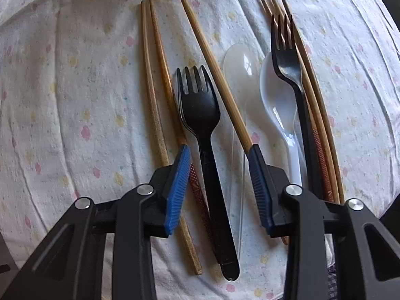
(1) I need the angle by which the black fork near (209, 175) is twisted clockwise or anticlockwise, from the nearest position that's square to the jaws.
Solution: anticlockwise by 12 deg
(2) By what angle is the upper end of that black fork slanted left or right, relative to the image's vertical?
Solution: left by 11 deg
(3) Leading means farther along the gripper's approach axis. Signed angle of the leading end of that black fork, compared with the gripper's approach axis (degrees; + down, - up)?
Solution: -63
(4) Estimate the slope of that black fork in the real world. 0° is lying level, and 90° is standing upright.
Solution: 2 deg
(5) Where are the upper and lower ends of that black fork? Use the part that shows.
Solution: (190, 65) and (232, 281)
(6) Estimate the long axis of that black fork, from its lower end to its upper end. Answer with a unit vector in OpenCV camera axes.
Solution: x=-0.17, y=-0.98, z=-0.03
